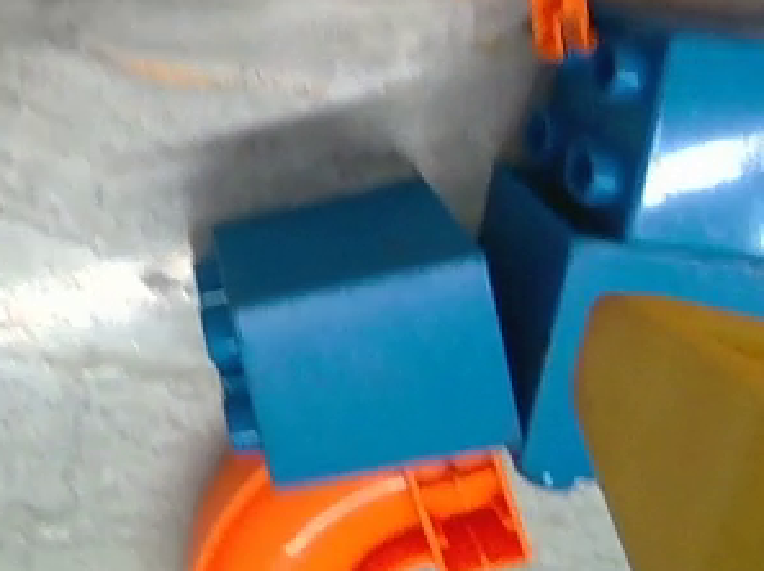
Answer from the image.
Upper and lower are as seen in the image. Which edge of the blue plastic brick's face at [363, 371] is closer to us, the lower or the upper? upper
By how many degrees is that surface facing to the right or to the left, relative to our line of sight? right by 12°
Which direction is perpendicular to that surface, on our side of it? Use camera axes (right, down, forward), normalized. x=0.20, y=0.46, z=-0.87
